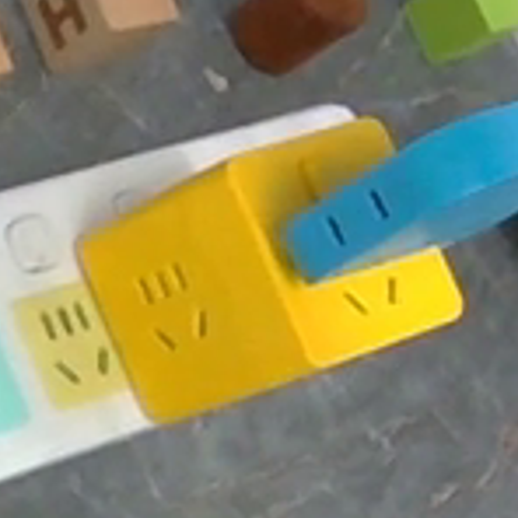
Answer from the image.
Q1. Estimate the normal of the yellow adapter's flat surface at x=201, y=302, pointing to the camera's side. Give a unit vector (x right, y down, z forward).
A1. [-0.63, 0.23, -0.74]

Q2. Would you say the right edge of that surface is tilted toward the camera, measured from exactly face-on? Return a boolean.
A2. true

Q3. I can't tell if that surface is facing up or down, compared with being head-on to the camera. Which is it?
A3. down

